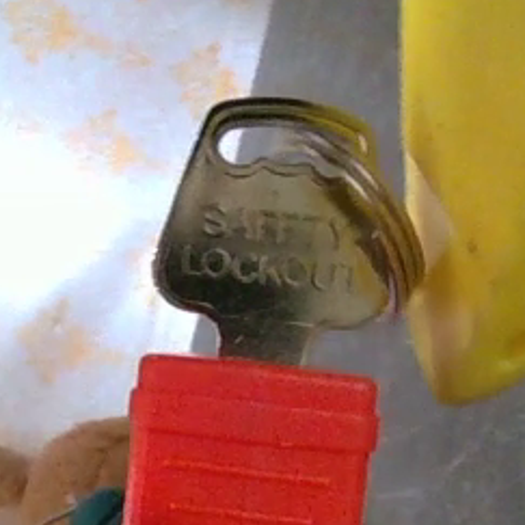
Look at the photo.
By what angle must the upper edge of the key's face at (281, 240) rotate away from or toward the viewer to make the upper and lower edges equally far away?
Turn it toward the viewer by 11°
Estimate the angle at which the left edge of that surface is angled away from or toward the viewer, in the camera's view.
Toward by 2°
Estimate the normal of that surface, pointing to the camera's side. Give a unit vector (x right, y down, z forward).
x=0.01, y=-0.16, z=-0.99
